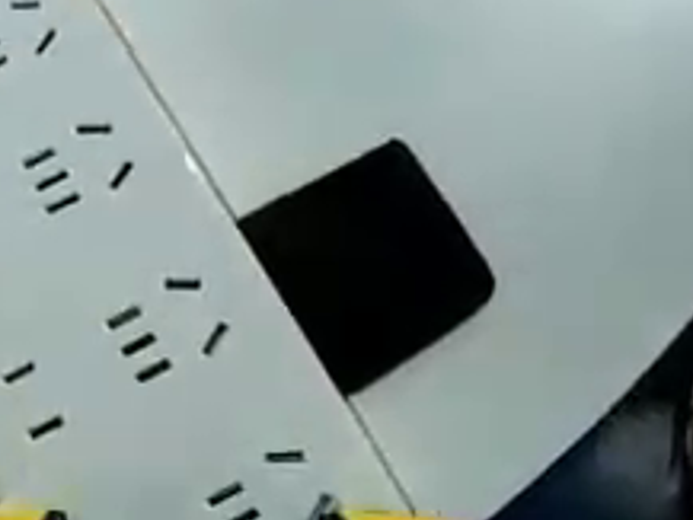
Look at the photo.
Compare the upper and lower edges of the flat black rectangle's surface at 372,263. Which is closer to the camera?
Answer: lower
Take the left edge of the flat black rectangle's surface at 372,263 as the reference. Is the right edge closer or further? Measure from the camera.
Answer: further
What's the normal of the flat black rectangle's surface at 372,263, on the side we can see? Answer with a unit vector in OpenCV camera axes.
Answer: (0.30, -0.31, -0.90)
